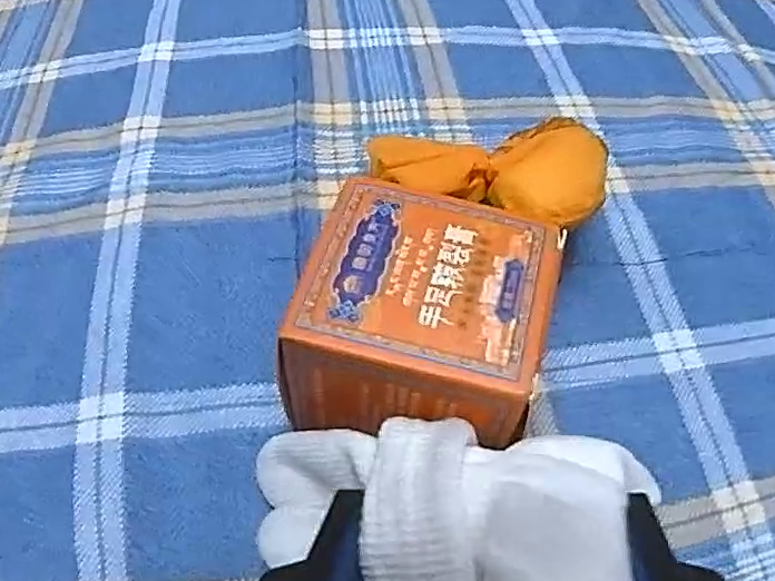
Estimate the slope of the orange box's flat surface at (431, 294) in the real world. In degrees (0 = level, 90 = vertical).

1 degree

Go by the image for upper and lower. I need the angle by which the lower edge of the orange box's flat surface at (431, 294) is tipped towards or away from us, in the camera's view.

36 degrees towards

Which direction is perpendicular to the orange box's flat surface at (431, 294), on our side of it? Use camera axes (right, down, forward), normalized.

x=0.03, y=-0.59, z=-0.80

